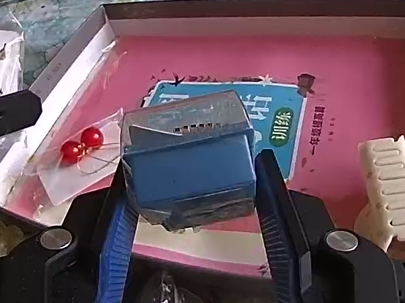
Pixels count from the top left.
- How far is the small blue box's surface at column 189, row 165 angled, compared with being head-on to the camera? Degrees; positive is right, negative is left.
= 1
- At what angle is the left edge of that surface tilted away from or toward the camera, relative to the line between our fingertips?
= 2° toward the camera
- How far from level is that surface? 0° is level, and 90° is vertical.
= 44°
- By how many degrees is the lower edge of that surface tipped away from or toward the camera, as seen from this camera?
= 5° away from the camera
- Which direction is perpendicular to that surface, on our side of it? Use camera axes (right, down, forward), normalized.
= x=0.05, y=0.06, z=-1.00
